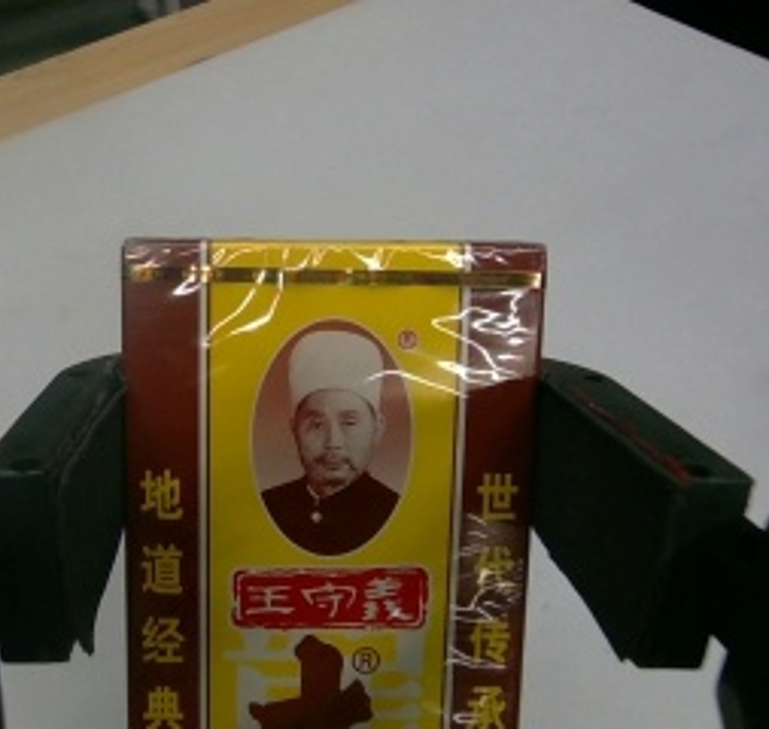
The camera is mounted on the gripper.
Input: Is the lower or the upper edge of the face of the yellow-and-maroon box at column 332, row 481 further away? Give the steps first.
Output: Normal (right, down, forward): [0.19, 0.08, -0.98]
Result: the lower edge
